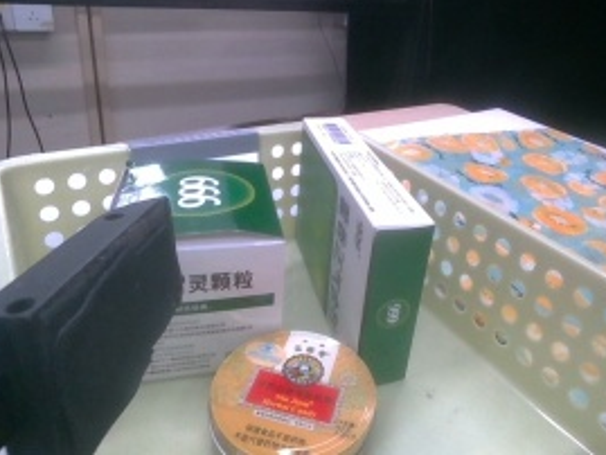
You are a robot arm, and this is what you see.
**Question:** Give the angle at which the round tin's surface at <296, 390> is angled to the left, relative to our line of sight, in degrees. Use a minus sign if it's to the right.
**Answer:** -3

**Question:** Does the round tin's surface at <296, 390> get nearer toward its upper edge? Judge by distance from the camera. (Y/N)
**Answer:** N

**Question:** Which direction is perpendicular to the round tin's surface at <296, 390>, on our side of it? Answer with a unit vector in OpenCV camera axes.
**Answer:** [0.06, -0.85, -0.53]

